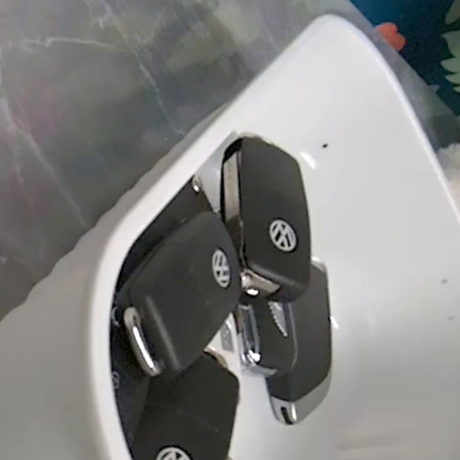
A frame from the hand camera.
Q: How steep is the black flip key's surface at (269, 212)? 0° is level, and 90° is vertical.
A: 13 degrees
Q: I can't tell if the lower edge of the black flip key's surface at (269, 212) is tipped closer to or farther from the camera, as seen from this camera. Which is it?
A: closer
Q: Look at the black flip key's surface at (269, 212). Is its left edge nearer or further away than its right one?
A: nearer
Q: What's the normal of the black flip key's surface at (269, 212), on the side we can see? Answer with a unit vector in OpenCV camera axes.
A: x=0.66, y=-0.48, z=-0.58
